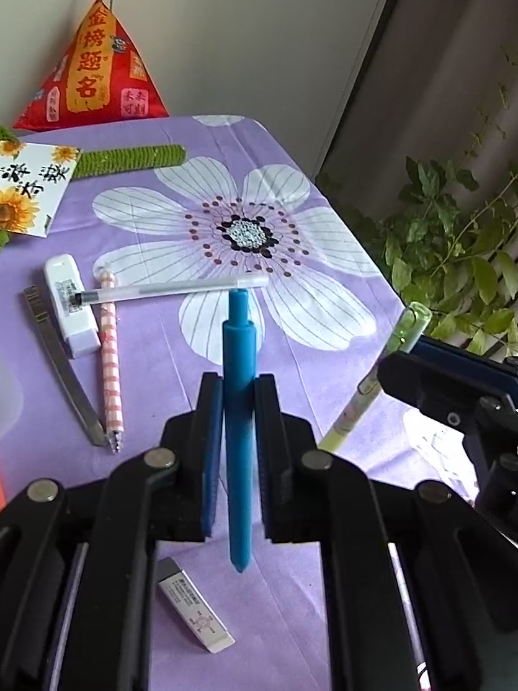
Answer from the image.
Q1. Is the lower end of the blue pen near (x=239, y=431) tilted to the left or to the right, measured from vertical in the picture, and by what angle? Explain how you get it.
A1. Ends: lower (x=240, y=572); upper (x=238, y=288)
Result: 0°

